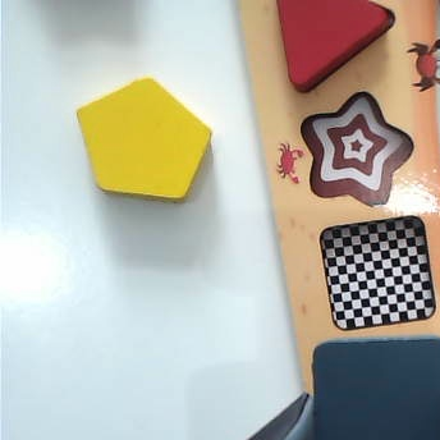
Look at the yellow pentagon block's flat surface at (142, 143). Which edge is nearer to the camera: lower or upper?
Lower
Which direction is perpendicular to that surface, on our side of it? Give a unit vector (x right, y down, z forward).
(0.02, -0.10, -0.99)
